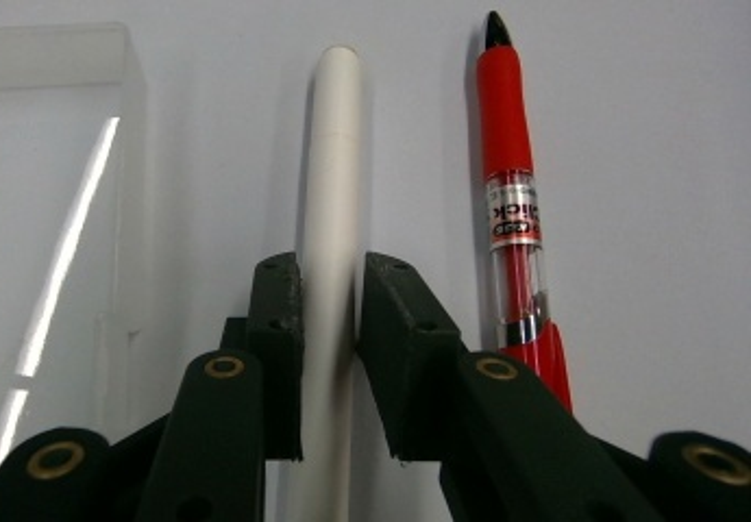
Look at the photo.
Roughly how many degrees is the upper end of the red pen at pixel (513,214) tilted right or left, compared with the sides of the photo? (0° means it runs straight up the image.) 7° left
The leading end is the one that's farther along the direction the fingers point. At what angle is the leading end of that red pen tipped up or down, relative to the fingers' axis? 55° up
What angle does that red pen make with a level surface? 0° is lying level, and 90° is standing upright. 0°
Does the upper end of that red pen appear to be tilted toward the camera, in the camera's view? nope
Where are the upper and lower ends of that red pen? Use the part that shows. (488,13) and (535,409)
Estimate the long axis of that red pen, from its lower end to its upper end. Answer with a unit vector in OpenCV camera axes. (-0.02, -0.95, 0.31)
